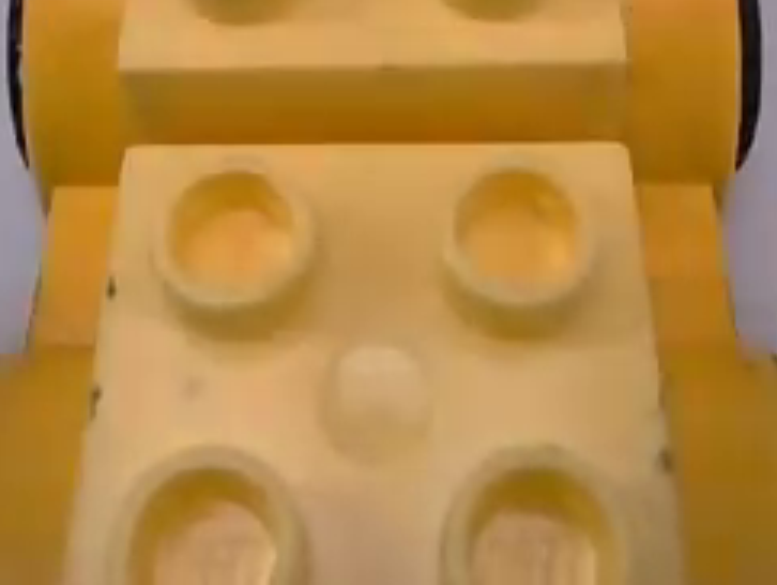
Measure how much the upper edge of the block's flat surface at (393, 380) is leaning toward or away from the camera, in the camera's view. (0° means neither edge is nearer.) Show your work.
Normal (right, down, forward): [-0.03, -0.37, -0.93]
Result: away by 18°

